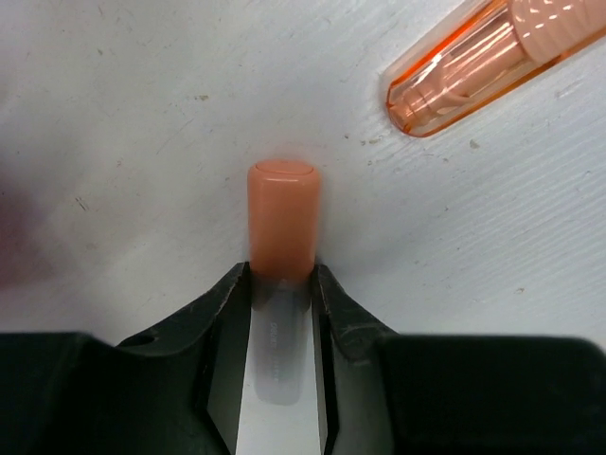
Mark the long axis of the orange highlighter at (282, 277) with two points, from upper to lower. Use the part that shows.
(289, 160) and (273, 404)
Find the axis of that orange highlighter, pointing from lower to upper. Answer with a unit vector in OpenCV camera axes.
[0.08, -0.84, -0.53]
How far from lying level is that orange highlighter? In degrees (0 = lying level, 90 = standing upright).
4 deg
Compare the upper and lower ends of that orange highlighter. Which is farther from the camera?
the lower end
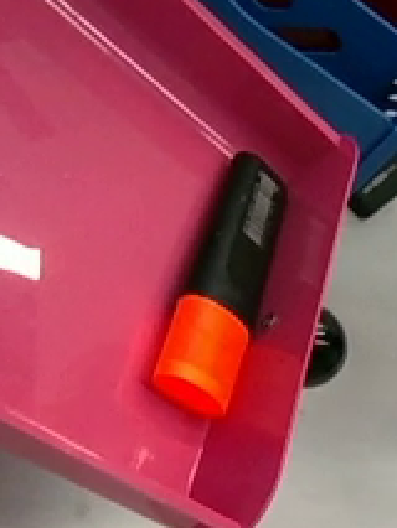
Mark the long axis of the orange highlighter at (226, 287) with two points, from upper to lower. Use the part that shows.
(267, 160) and (185, 412)
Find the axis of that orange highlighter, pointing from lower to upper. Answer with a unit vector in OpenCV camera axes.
[0.27, -0.73, 0.63]
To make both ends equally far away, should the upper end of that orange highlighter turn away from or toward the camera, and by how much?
turn it 39 deg toward the camera
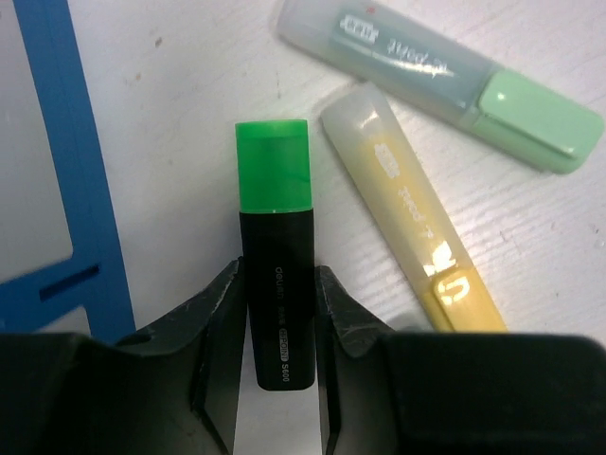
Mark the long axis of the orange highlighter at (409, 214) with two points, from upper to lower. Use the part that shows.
(346, 94) and (474, 343)
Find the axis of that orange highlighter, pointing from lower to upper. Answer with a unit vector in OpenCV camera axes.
[-0.46, -0.89, 0.01]
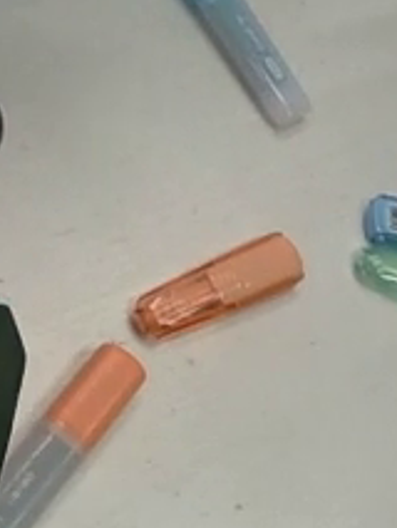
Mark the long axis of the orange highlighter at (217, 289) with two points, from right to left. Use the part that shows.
(298, 252) and (134, 328)
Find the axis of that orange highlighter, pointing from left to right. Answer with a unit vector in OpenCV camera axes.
[0.83, -0.37, 0.42]
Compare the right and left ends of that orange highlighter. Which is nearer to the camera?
the left end
